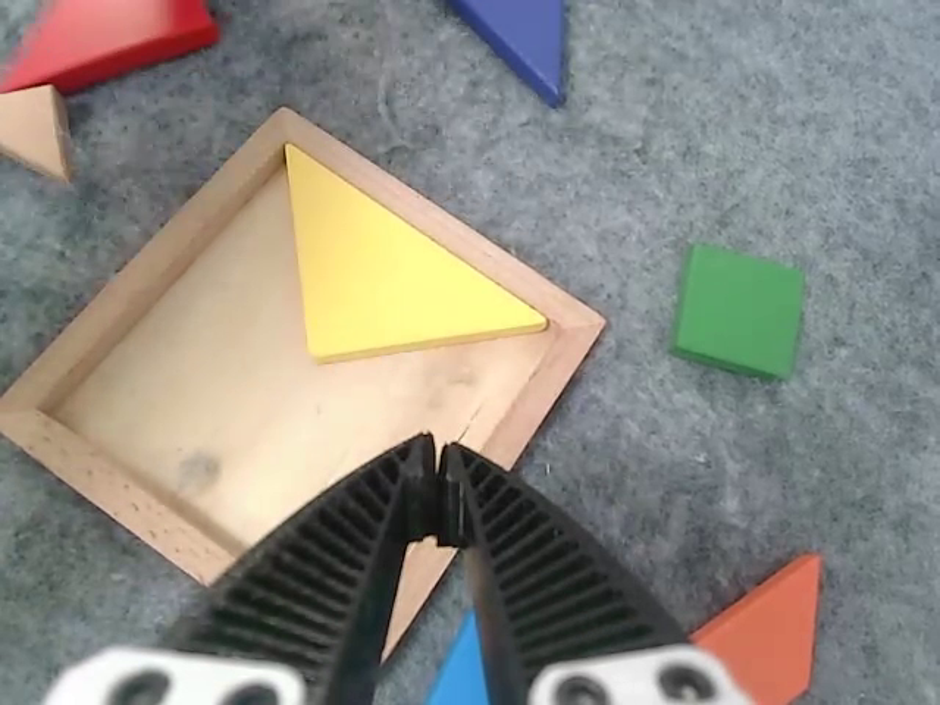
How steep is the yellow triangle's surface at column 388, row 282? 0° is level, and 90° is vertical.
1 degree

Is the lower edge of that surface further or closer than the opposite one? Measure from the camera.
Closer

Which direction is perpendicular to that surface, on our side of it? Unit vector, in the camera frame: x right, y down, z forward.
[0.06, -0.28, -0.96]

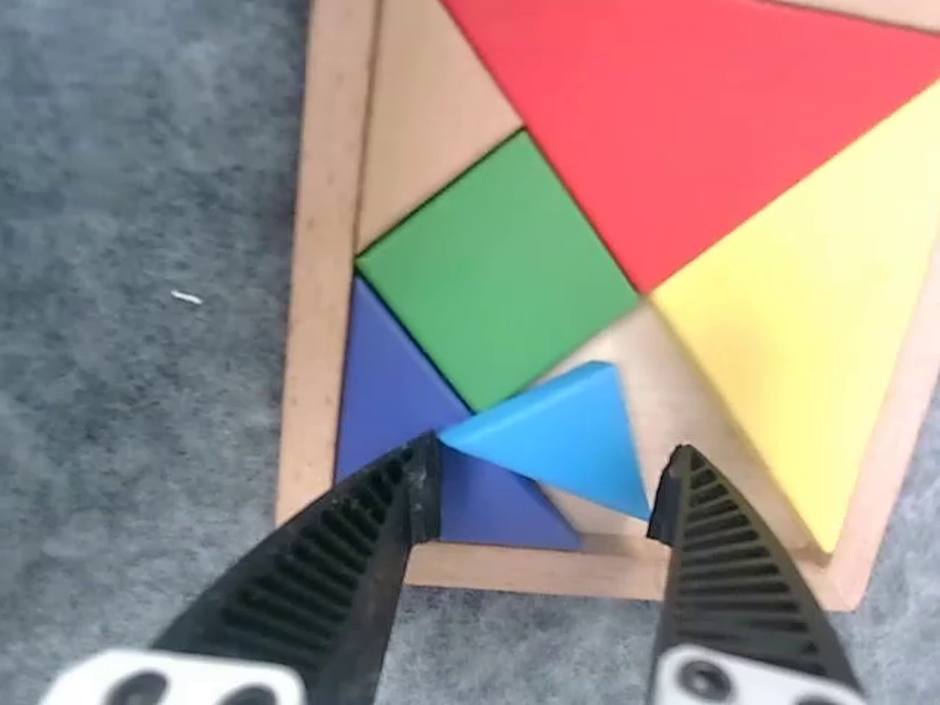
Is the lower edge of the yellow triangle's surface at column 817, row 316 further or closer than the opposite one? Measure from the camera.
Further

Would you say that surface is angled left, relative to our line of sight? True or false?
False

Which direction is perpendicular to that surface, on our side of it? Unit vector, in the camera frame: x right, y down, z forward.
[0.07, 0.23, -0.97]

